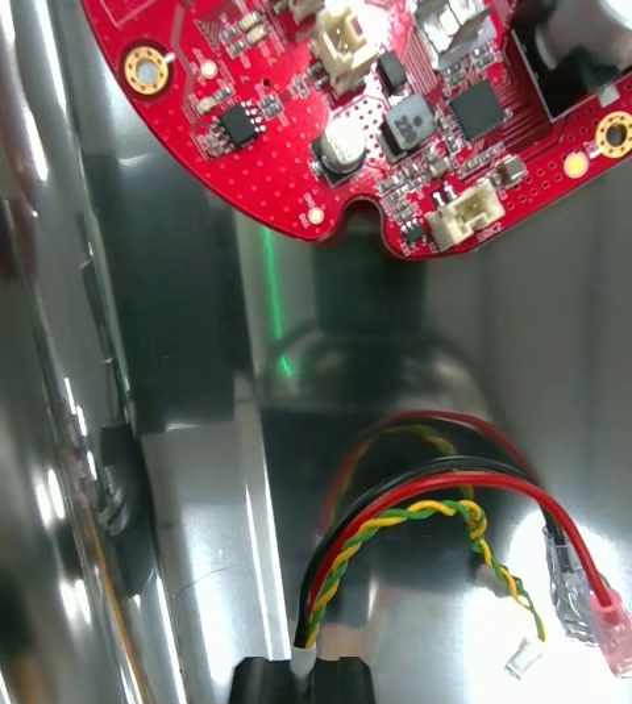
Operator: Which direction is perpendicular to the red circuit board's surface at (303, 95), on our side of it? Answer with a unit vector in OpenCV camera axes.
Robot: (0.03, 0.10, -0.99)
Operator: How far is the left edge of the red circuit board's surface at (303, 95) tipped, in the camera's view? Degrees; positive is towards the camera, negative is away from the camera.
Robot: 0
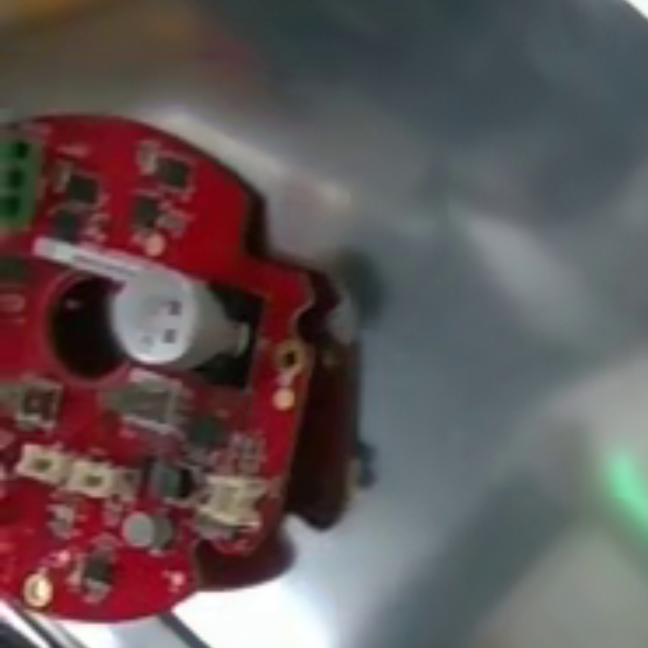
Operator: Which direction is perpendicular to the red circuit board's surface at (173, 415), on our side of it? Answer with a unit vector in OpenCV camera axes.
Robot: (-0.53, -0.14, -0.84)
